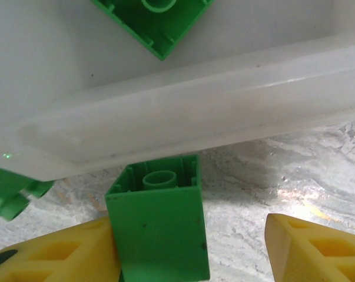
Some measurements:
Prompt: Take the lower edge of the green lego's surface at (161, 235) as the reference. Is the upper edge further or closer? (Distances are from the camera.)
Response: Closer.

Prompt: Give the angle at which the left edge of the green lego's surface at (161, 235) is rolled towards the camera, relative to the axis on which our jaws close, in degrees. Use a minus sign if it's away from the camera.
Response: -1

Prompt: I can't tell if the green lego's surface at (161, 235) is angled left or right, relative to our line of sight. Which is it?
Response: Left.

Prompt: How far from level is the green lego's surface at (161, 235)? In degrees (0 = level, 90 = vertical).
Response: 3°.

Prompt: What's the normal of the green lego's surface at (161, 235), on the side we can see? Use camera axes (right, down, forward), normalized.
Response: [-0.09, 0.22, -0.97]

